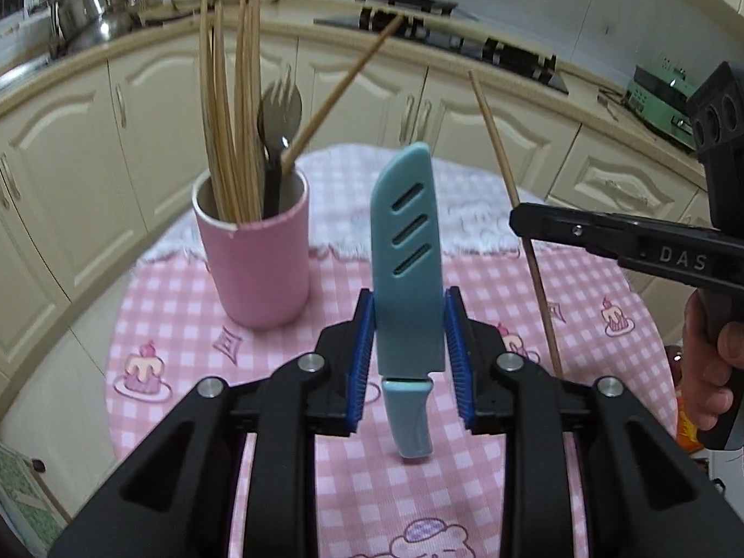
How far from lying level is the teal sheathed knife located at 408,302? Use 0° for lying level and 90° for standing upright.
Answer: 60 degrees
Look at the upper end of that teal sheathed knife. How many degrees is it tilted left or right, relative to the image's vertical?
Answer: 0 degrees
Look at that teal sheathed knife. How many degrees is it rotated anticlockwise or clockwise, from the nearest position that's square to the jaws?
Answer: Anticlockwise by 1 degree
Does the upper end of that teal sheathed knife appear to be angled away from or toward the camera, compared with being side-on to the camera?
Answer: Toward the camera
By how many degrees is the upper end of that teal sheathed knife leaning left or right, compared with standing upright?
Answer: Left by 21 degrees
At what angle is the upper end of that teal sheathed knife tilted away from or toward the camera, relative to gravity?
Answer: Away from the camera by 24 degrees
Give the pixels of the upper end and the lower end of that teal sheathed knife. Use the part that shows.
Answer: 406,143 and 409,458
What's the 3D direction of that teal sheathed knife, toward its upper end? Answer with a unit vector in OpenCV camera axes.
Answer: [-0.04, -0.92, -0.38]
